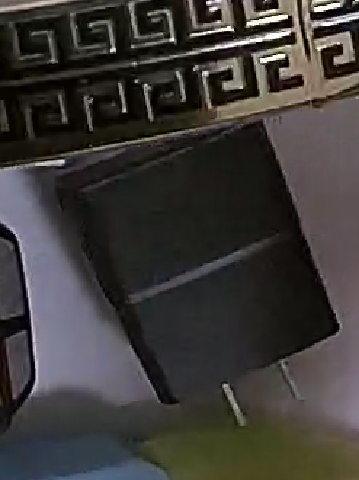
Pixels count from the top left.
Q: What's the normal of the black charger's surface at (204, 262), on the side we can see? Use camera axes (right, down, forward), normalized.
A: (0.14, 0.21, -0.97)
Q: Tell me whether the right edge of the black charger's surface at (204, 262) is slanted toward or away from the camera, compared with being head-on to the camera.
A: Away from the camera.
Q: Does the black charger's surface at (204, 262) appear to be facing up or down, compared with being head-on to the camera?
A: Down.
